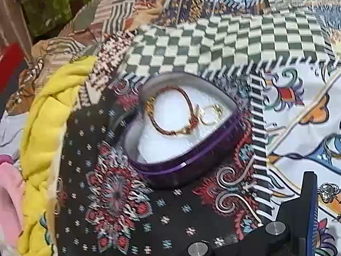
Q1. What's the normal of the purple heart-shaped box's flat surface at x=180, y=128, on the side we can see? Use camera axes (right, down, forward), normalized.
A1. [-0.31, -0.66, -0.68]

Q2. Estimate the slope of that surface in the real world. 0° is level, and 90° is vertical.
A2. 4°

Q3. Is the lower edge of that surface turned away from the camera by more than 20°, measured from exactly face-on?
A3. No

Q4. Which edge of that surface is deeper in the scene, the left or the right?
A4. Left

